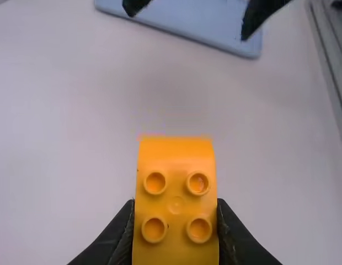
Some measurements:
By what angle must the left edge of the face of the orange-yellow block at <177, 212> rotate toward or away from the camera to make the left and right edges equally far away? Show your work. Normal (right, down, forward): [0.00, -0.24, -0.97]
Result: Turn it 2 degrees away from the camera
